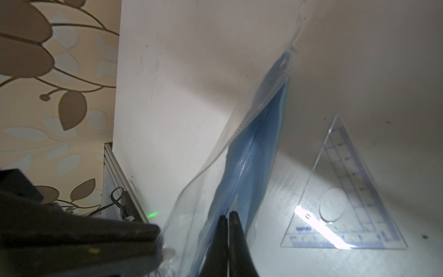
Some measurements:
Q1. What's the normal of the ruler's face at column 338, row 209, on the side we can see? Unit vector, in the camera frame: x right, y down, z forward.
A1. (-0.65, 0.10, -0.75)

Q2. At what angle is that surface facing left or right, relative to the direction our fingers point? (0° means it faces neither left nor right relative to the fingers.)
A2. 41 degrees left

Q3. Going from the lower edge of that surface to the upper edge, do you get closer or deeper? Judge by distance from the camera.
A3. closer

